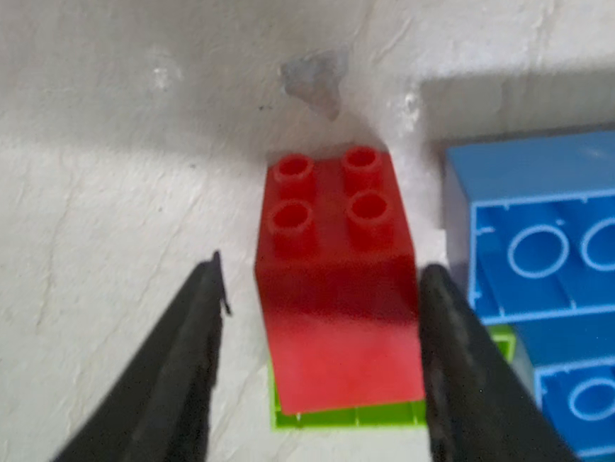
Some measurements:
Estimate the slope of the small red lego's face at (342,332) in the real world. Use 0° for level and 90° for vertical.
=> 2°
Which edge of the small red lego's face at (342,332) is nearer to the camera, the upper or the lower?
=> the upper edge
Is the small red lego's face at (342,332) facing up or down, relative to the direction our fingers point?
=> up
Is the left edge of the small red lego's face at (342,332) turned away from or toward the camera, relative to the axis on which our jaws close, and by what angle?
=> 0°
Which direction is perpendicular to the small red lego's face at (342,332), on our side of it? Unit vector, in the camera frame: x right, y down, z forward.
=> (-0.01, 0.64, -0.77)
